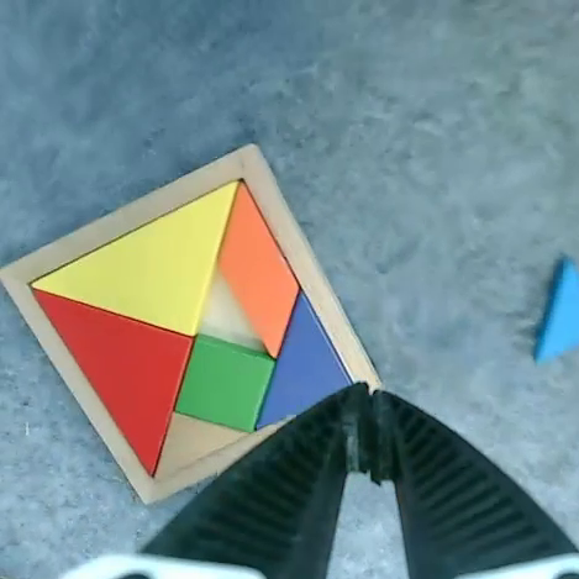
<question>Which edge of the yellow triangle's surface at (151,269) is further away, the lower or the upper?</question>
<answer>Lower.</answer>
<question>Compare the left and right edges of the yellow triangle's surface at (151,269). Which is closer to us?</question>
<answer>Right.</answer>
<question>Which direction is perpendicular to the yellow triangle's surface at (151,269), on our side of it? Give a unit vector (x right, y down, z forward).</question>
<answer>[-0.17, 0.18, -0.97]</answer>
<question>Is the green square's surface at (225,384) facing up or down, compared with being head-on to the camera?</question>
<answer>Down.</answer>
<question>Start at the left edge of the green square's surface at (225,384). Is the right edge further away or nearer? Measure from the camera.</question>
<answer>Nearer.</answer>
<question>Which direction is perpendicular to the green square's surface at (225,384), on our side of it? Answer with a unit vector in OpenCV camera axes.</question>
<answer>[-0.15, 0.20, -0.97]</answer>
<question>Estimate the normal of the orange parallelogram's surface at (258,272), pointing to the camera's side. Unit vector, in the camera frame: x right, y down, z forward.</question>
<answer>[-0.16, 0.19, -0.97]</answer>
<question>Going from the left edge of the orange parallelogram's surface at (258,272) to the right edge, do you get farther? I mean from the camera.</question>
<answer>No.</answer>
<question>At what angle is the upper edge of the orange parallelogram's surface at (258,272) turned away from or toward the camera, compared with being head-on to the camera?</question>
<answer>9° toward.</answer>
